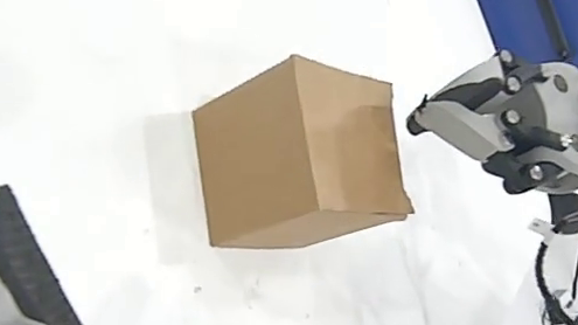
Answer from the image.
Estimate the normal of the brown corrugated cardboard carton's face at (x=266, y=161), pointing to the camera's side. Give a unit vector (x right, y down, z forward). [-0.66, -0.10, -0.75]
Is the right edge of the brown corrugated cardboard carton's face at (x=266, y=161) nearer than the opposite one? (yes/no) yes
